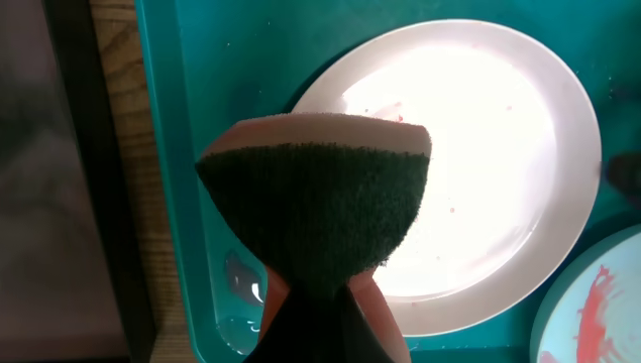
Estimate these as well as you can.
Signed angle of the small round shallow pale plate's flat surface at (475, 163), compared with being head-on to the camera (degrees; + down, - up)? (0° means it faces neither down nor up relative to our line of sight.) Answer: 19
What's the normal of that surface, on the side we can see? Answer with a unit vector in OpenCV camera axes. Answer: x=0.04, y=0.33, z=-0.94
